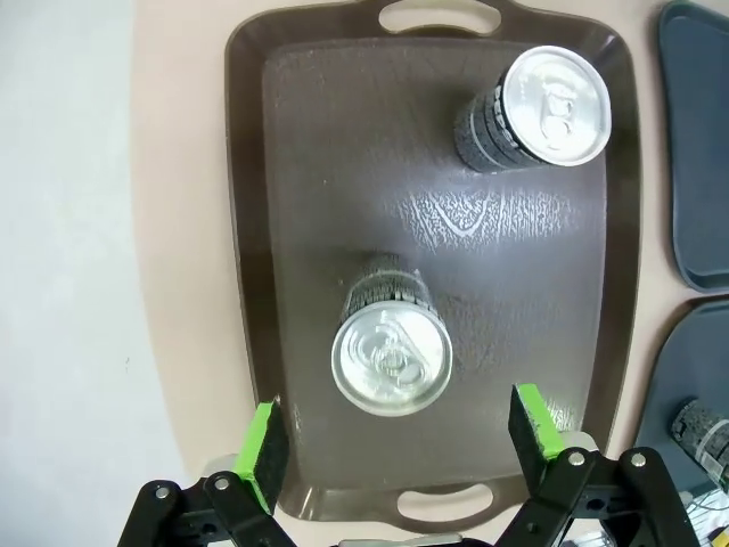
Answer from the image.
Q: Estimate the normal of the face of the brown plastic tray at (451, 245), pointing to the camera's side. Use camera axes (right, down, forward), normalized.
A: [-0.01, 0.22, -0.98]
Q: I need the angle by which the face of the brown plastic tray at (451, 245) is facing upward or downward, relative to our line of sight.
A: 9 degrees down.
